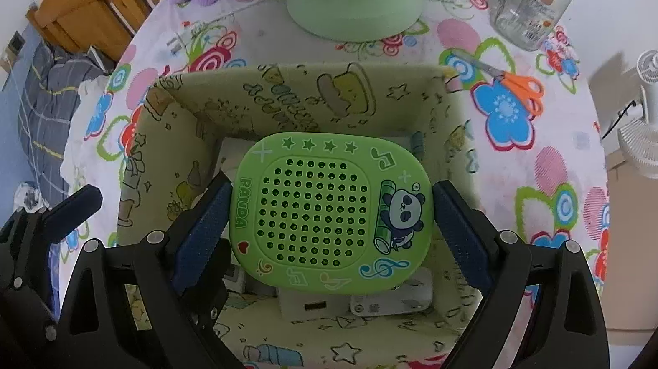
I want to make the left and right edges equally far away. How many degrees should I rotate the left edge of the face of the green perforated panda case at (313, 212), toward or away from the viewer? Turn it 4° toward the viewer.
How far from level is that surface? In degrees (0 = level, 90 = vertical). 5°.
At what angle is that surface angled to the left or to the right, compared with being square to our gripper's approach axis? 0°.
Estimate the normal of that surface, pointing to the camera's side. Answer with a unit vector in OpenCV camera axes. x=-0.01, y=-0.14, z=-0.99
